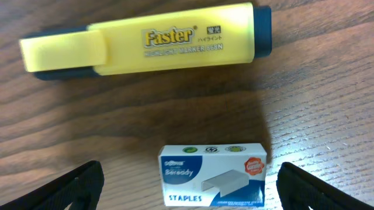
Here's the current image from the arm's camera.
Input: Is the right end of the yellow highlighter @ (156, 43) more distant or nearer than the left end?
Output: Nearer.
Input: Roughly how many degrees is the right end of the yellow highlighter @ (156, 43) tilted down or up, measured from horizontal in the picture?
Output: Up by 7 deg.
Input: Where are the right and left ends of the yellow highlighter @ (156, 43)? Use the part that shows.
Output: (271, 28) and (22, 61)
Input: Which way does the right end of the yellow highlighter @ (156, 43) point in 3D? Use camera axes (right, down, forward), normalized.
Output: x=0.99, y=-0.10, z=-0.09
